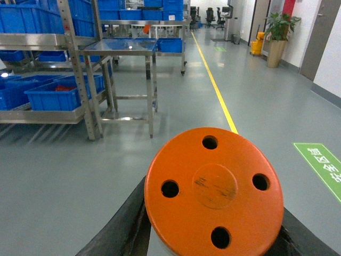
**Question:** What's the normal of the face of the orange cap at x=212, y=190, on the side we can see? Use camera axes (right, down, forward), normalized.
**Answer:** [-0.04, -0.33, -0.94]

